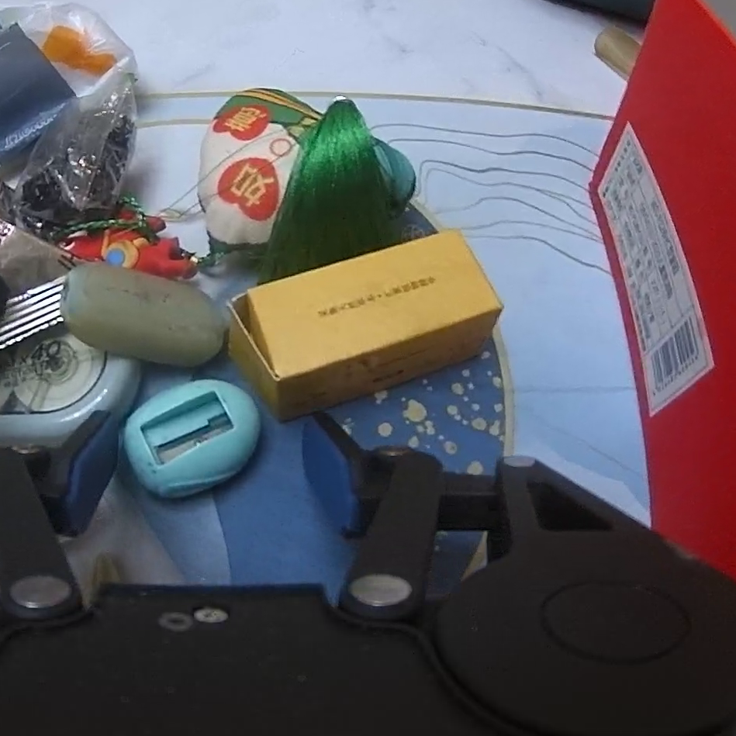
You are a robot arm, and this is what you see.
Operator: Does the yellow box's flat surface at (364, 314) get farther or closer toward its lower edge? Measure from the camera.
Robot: Closer.
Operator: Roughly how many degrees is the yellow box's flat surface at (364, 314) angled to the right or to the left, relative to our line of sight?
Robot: To the right by 7 deg.
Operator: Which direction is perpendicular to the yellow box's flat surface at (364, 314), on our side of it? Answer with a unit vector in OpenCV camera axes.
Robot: (0.11, -0.40, -0.91)
